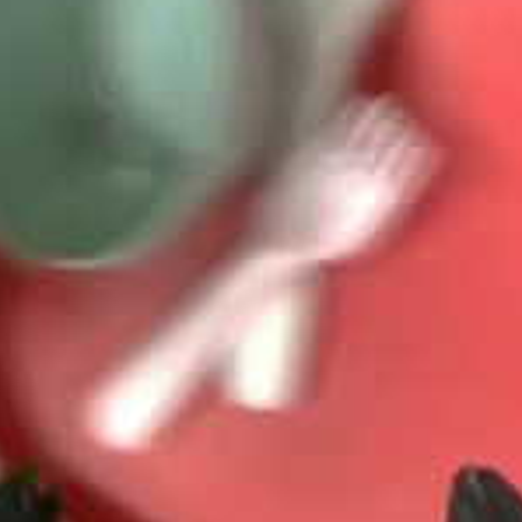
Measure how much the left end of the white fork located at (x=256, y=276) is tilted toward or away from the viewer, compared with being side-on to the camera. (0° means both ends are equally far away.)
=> away from the viewer by 37 deg
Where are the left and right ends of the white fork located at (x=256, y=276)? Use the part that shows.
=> (x=94, y=437) and (x=412, y=121)
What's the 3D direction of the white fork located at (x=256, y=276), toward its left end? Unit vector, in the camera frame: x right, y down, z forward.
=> (-0.58, 0.58, 0.58)
